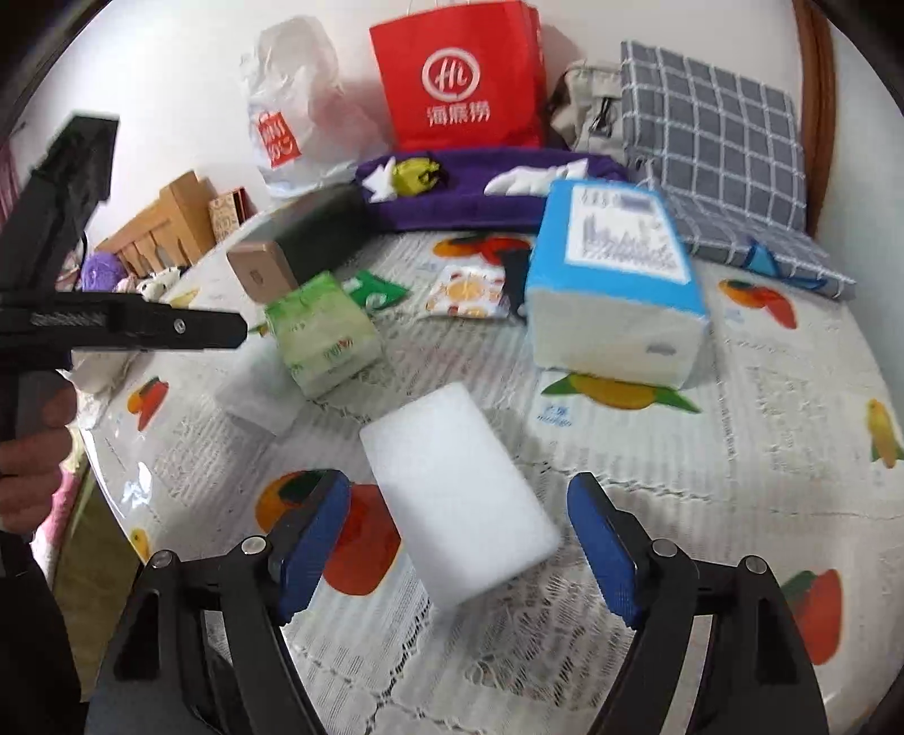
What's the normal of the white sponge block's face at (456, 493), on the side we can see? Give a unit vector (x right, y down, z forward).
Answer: (-0.19, -0.60, -0.78)
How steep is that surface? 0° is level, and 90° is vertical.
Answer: 5°
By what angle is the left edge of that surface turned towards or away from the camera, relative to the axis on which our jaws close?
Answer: away from the camera by 10°
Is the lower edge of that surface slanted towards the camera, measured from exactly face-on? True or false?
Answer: true
